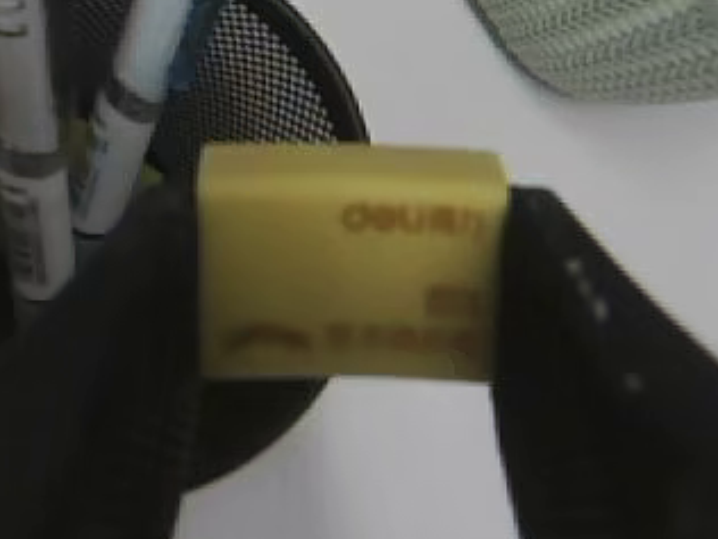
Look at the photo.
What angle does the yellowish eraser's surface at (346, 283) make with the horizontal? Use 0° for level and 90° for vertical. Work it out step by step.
Normal (right, down, forward): x=0.01, y=0.37, z=-0.93
Up: x=0.43, y=-0.10, z=-0.90
Result: 37°
